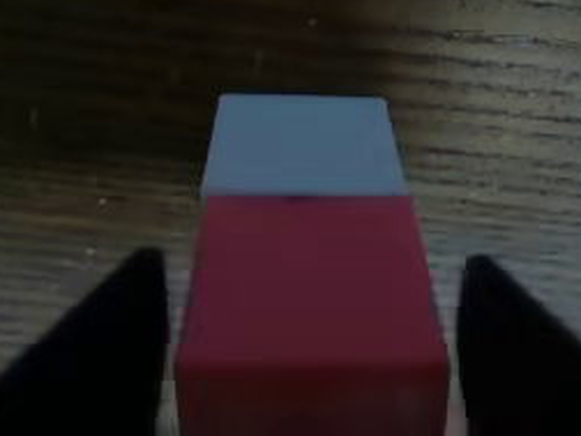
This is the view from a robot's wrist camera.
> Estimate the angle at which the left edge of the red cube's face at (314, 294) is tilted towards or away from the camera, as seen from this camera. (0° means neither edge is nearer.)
towards the camera by 4 deg
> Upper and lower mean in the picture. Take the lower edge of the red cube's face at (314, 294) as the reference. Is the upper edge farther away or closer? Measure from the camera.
farther away
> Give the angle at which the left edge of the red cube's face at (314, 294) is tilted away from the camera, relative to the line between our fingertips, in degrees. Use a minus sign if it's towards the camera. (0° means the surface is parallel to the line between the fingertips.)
-1
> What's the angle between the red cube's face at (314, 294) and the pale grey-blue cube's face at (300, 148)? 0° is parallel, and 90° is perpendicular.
5 deg
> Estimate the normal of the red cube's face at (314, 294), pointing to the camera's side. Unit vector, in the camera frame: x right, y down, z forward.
[0.03, -0.80, -0.60]
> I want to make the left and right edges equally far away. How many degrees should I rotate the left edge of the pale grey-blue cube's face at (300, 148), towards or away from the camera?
turn it away from the camera by 4 deg
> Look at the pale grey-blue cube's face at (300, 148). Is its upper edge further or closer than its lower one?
further
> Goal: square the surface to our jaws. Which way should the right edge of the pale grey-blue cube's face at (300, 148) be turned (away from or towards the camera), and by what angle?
turn it towards the camera by 1 deg
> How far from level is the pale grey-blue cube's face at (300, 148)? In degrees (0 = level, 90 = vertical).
88 deg
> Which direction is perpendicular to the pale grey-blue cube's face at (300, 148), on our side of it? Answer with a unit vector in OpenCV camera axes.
[0.03, -0.84, -0.54]
